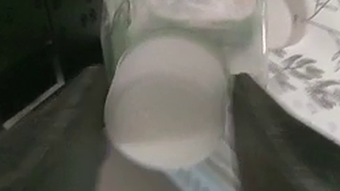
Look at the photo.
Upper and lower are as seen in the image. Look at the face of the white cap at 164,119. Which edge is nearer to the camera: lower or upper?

Upper.

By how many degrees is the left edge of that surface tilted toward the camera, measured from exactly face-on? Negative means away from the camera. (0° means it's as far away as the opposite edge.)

2

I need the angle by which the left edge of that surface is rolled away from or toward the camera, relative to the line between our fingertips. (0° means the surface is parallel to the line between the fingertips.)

Toward by 3 degrees.

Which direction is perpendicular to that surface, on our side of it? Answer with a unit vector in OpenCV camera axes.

x=0.04, y=0.36, z=-0.93

